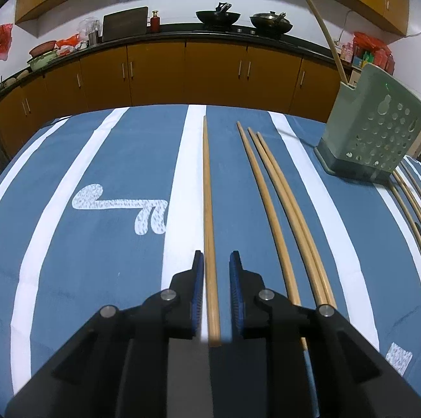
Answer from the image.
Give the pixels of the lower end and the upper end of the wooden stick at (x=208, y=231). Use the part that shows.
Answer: (x=215, y=346) and (x=204, y=116)
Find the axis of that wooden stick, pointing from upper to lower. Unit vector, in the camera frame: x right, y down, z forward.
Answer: (0.04, 0.78, -0.63)
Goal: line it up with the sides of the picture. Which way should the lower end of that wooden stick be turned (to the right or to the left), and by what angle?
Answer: turn it to the left by 3 deg
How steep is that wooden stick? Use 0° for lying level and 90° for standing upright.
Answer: 1 deg
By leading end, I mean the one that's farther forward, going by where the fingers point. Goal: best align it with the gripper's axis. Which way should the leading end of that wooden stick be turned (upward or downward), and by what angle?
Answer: turn it downward by 36 deg
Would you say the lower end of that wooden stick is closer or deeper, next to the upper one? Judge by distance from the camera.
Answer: closer
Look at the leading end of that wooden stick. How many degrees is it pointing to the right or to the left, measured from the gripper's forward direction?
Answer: to the left by 4 deg
